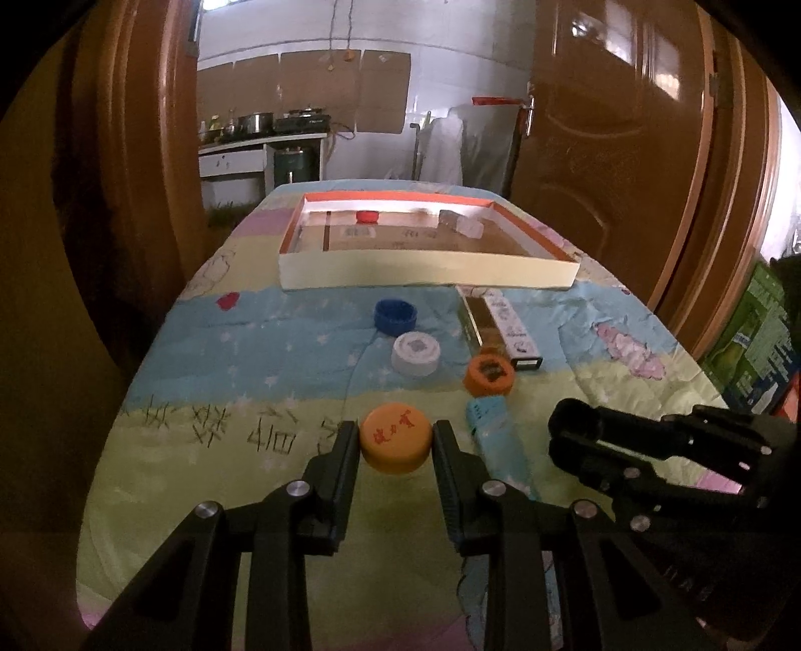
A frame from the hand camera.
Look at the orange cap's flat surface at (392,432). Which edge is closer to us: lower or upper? lower
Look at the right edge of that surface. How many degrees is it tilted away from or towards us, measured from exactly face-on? 2° towards
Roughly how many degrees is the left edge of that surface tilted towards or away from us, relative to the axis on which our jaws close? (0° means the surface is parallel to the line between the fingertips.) 1° away
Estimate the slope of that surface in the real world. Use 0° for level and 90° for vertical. 6°
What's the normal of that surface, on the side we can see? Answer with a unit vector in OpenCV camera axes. (0.00, -0.77, -0.64)
